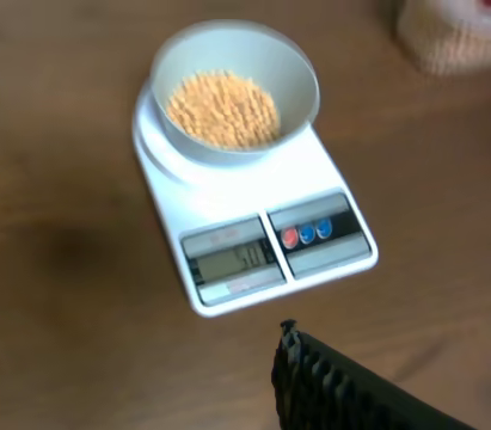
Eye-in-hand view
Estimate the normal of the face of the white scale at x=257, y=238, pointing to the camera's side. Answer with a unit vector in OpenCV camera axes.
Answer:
(0.30, -0.32, -0.90)
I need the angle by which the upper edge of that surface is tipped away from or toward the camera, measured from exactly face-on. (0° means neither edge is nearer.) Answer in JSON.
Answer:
{"direction": "away", "degrees": 16}
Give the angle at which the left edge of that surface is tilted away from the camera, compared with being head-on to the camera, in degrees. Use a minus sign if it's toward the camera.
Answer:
-20
